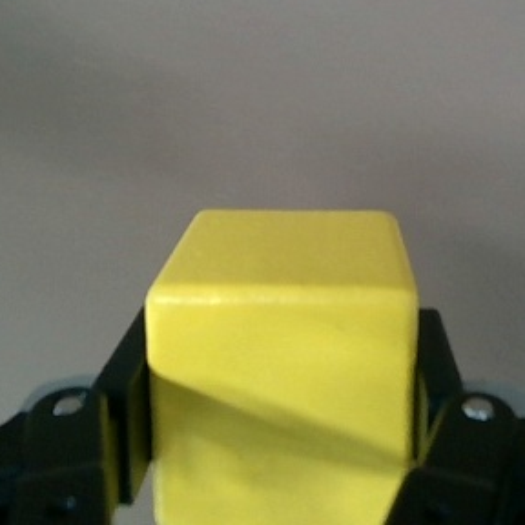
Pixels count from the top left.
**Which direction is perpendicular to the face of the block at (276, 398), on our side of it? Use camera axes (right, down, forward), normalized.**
x=-0.10, y=0.31, z=-0.95

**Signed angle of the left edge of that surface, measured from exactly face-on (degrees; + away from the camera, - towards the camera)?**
5

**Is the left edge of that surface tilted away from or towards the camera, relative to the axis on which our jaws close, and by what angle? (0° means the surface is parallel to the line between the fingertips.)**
0 degrees

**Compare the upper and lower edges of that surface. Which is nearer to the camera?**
The upper edge

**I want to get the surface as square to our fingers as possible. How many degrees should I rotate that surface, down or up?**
Turn it 2 degrees down

